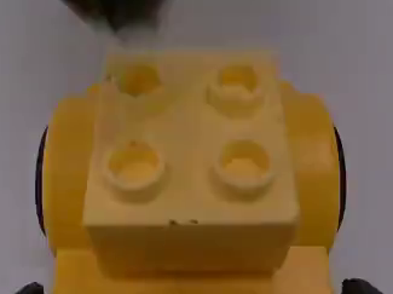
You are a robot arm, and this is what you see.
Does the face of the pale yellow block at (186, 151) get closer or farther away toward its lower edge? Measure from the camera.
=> closer
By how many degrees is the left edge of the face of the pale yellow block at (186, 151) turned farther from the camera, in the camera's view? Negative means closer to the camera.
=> 1
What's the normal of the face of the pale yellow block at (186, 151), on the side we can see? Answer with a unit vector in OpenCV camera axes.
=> x=0.00, y=-0.50, z=-0.87
